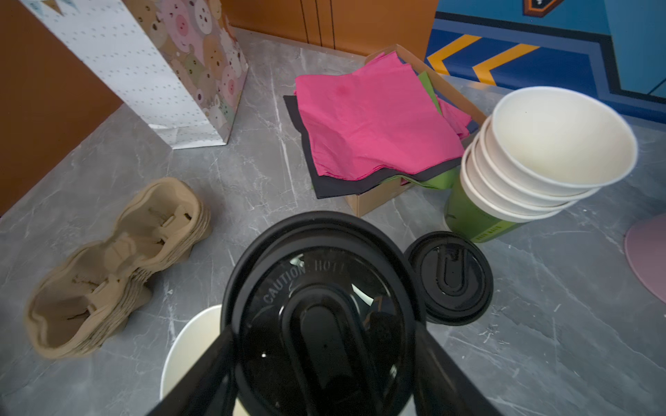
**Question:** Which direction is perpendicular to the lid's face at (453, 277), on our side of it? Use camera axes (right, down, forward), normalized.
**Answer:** [-0.08, -0.28, -0.95]

